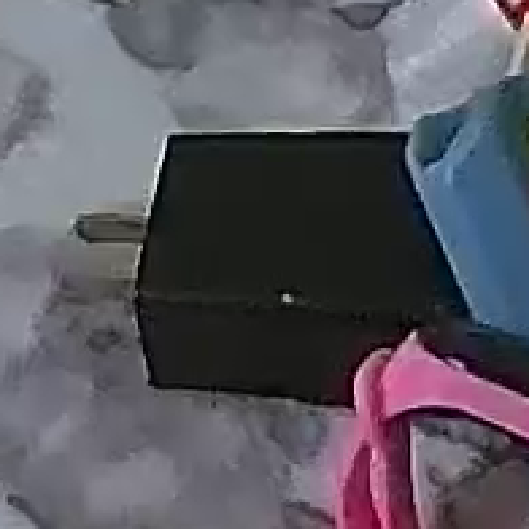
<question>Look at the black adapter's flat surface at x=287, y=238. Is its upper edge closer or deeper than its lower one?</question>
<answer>deeper</answer>
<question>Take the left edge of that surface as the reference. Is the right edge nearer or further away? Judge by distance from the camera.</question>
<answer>nearer</answer>
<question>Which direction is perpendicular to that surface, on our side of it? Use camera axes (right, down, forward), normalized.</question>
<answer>(-0.20, -0.74, -0.65)</answer>
